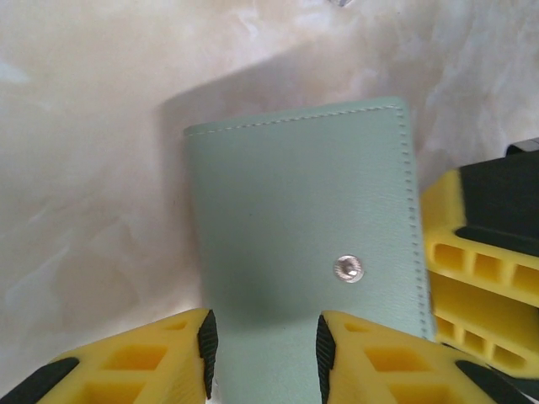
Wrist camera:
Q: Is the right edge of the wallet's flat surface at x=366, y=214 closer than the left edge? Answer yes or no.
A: no
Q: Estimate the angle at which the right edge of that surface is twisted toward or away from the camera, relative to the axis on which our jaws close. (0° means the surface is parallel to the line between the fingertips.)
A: 12° away from the camera
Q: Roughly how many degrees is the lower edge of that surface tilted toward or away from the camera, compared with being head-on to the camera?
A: 7° away from the camera
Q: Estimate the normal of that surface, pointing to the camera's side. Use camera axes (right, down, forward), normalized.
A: x=0.22, y=0.07, z=-0.97
